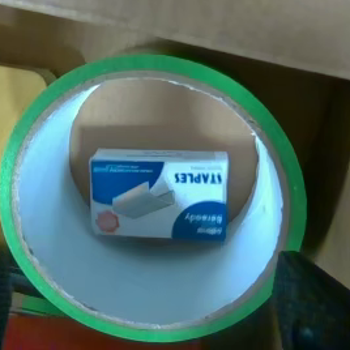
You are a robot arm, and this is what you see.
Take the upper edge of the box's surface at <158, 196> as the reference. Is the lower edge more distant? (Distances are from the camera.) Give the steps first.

Normal (right, down, forward): (-0.07, 0.32, -0.94)
Result: yes

